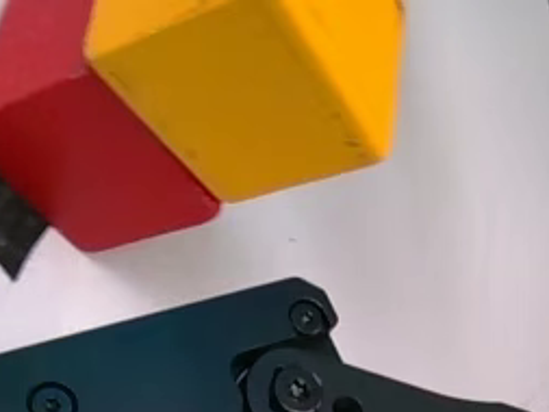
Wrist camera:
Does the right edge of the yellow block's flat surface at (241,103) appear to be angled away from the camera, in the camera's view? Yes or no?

no

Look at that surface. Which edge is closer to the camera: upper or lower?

the upper edge

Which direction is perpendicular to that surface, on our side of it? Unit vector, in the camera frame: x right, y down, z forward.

(-0.15, 0.79, -0.59)

